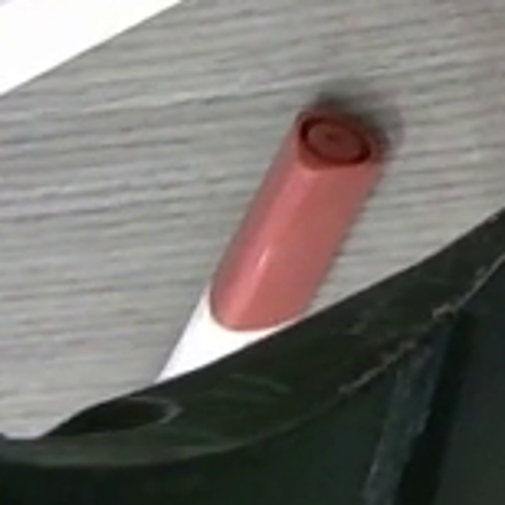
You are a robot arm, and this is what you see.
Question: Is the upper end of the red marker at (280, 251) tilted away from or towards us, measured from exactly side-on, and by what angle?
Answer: Towards by 40 deg

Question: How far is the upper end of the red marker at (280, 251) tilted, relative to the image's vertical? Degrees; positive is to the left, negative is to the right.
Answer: -33

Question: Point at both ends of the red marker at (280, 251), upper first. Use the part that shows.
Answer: (365, 122) and (189, 389)

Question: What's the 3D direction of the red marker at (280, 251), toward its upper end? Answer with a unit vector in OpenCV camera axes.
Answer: [0.38, -0.66, -0.64]

